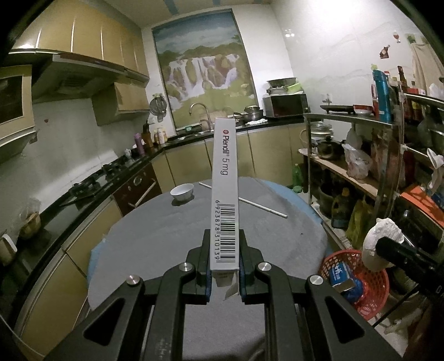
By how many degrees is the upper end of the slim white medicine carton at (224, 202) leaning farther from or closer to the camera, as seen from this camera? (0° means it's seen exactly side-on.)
25 degrees farther.

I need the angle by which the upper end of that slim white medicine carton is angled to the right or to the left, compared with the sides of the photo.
0 degrees.

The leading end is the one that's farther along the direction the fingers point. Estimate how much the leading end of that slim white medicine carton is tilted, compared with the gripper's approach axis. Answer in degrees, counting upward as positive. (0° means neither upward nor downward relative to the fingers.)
52

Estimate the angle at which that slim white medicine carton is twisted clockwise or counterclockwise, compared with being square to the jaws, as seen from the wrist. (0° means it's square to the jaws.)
0 degrees.

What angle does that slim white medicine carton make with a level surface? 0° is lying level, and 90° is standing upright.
40 degrees.

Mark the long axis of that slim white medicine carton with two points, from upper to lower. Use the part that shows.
(223, 118) and (225, 286)

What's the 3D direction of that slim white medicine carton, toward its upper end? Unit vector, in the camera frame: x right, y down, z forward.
[0.00, -0.90, 0.44]

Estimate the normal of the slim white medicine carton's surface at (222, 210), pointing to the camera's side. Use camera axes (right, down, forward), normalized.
[0.09, -0.43, -0.90]

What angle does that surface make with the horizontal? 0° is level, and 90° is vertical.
45 degrees.

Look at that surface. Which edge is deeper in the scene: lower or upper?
Upper.

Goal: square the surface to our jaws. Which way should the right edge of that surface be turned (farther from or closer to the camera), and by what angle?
Turn it 4 degrees closer to the camera.

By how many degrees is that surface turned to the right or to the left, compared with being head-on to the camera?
6 degrees right.

